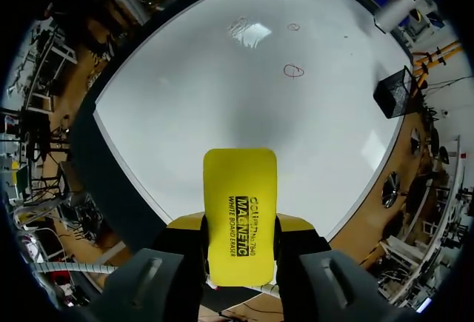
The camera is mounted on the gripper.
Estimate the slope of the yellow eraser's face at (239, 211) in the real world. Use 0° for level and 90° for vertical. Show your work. Normal (right, down, forward): x=0.01, y=-0.08, z=-1.00
Up: x=-0.04, y=0.05, z=-1.00
Result: 8 degrees
